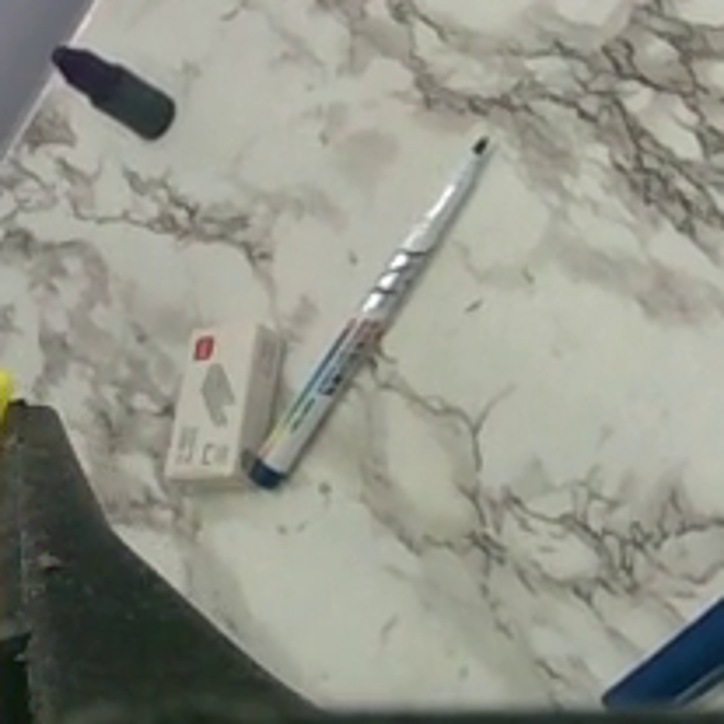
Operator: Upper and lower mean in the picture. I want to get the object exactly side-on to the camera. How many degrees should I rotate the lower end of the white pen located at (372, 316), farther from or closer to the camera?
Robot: Turn it 5 degrees farther from the camera.
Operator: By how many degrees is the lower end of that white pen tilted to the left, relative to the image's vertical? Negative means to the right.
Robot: 34
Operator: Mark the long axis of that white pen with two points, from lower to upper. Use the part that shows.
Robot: (258, 485) and (488, 144)
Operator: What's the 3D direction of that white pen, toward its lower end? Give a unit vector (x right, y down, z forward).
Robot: (-0.55, 0.83, -0.06)
